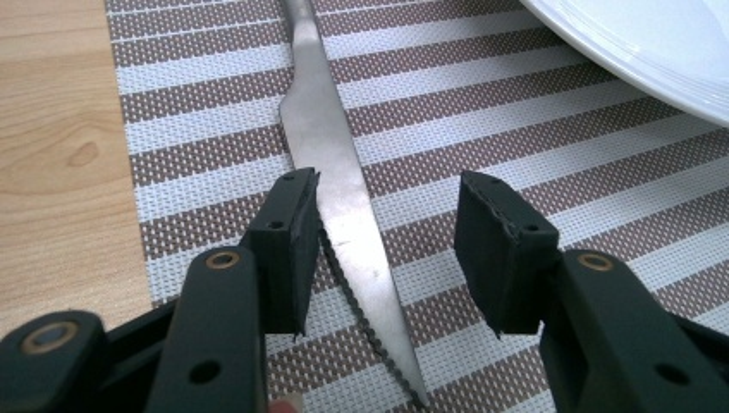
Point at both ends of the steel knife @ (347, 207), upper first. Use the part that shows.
(279, 2) and (414, 409)
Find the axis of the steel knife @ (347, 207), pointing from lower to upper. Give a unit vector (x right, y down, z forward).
x=-0.31, y=-0.89, z=0.33
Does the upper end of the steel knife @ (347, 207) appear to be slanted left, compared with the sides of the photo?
Yes
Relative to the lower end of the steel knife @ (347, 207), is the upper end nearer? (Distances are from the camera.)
No
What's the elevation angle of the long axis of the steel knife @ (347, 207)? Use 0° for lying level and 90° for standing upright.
0°
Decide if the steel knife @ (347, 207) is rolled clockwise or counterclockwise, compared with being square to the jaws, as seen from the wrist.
Counterclockwise
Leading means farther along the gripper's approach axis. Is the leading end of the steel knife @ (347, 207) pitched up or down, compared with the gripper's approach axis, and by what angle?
Up by 52°
